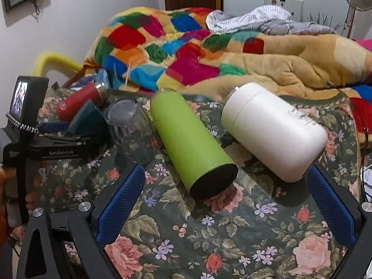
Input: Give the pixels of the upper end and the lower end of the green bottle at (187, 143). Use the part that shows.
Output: (158, 91) and (218, 193)
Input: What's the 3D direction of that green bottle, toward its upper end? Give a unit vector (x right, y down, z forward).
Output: (-0.39, -0.67, 0.63)
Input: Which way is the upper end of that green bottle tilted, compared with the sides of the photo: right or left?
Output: Left.
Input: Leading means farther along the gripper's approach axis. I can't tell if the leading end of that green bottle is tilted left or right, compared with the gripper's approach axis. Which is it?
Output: Left.
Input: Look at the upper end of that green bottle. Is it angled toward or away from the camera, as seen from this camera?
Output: Away from the camera.
